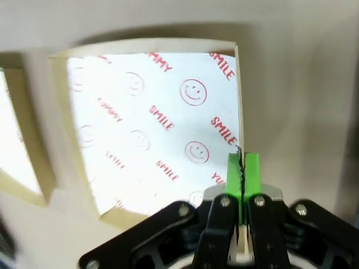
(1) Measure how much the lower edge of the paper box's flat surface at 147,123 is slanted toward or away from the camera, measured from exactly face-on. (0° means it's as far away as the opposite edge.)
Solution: Away from the camera by 27 degrees.
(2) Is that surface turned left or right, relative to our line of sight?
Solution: Left.
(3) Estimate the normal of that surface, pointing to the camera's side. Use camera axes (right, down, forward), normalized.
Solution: [-0.32, 0.45, -0.84]
